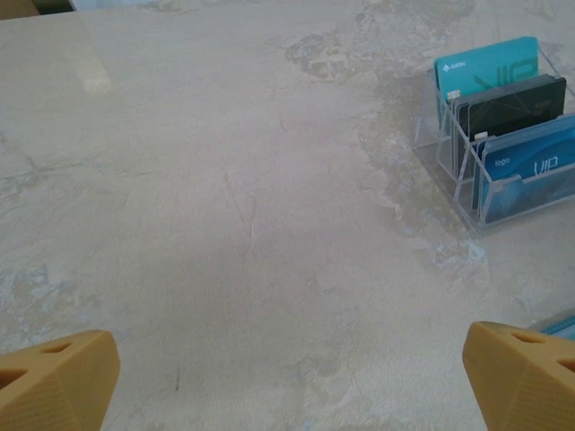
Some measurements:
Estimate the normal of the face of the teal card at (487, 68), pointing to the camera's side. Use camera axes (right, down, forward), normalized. x=0.20, y=0.12, z=-0.97
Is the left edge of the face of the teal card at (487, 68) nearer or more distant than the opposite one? Nearer.
